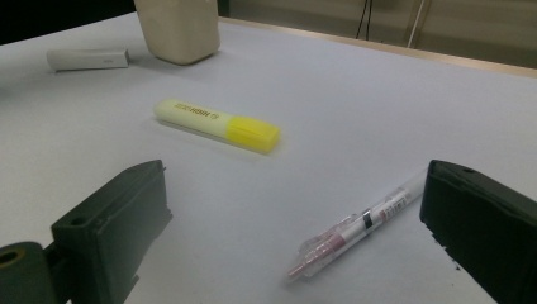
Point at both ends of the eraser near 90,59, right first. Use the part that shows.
129,59 and 46,59
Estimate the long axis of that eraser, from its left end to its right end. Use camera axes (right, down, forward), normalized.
[0.99, -0.04, 0.13]
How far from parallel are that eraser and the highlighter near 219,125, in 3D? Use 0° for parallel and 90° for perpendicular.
32 deg.
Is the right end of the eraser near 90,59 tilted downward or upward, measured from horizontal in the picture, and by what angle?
0 deg.
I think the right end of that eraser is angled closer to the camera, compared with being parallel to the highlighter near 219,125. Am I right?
No.
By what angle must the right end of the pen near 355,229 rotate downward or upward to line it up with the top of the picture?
Turn it 34 deg down.
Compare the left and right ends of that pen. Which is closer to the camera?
Left.
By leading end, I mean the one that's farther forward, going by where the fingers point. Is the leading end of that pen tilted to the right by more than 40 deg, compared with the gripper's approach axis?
Yes.
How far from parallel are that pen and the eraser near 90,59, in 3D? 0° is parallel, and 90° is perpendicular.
26 deg.
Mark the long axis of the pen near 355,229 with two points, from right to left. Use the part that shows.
432,176 and 282,278
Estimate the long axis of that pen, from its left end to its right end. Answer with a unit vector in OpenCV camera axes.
[0.84, -0.38, 0.38]
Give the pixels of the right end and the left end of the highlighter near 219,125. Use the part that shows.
278,143 and 155,106
